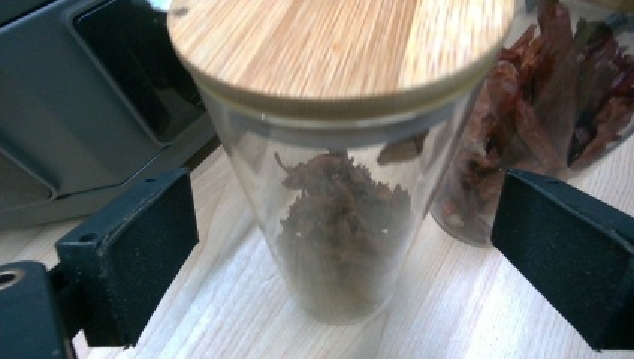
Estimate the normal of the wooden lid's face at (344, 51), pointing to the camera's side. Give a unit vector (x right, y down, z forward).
[-0.05, -0.55, -0.84]

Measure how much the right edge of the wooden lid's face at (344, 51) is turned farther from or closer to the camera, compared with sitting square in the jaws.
Closer by 3°.

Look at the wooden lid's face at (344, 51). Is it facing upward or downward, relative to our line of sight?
Up.

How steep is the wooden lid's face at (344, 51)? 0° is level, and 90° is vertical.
2°.

